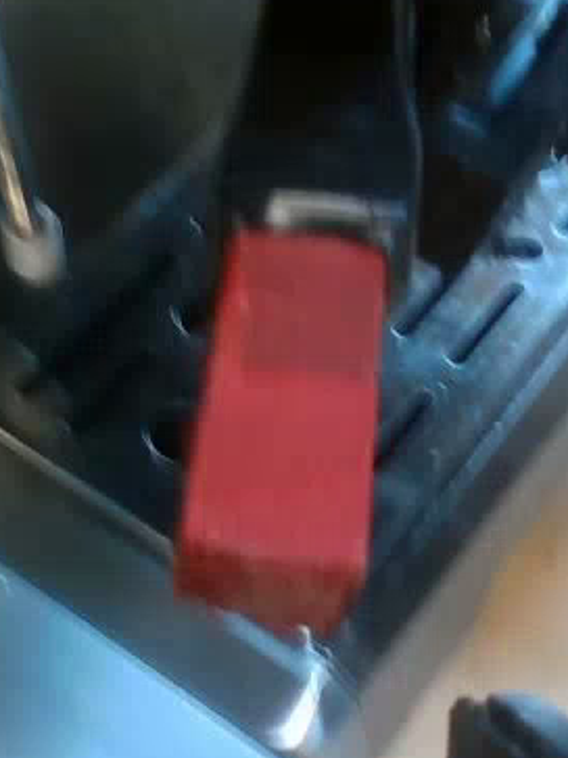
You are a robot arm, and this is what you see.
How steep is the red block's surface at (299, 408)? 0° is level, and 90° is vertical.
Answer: 4 degrees
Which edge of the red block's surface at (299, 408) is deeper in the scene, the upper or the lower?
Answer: The upper edge
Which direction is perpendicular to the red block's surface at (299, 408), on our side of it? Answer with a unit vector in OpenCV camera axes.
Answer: x=0.11, y=-0.55, z=-0.83
